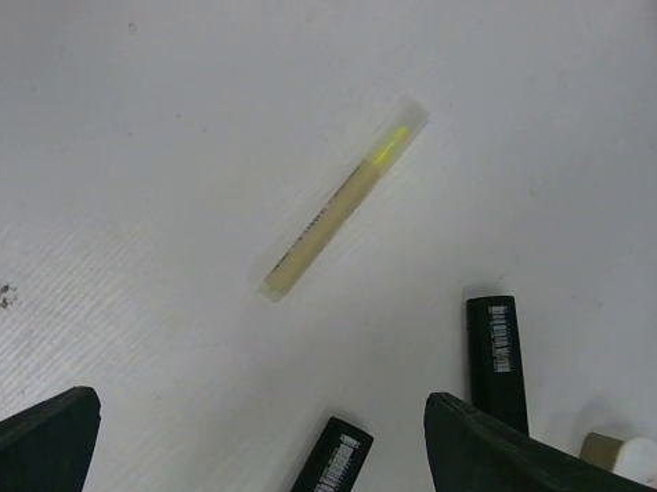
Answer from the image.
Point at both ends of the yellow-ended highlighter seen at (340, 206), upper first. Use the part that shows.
(422, 108) and (266, 296)

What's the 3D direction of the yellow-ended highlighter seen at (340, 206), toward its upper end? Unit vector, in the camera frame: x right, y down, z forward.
[0.61, -0.74, 0.27]

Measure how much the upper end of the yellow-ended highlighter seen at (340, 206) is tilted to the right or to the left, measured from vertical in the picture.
40 degrees right

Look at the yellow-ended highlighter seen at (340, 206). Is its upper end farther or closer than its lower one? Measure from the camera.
farther

